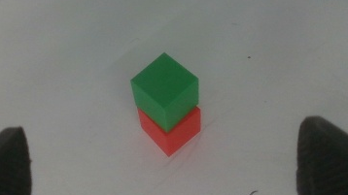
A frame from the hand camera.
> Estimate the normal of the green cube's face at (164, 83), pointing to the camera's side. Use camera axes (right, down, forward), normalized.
(0.02, -0.45, -0.89)
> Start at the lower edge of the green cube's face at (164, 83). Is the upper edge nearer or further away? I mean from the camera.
Further away
